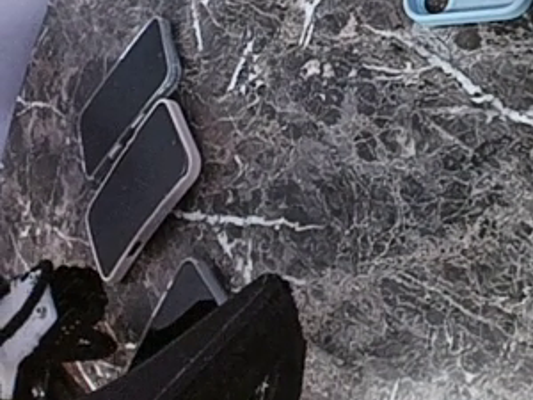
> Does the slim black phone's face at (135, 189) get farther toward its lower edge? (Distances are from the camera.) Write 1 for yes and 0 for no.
0
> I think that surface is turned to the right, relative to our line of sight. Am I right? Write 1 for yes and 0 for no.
0
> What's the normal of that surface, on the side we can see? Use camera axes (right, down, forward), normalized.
(-0.73, -0.12, -0.68)
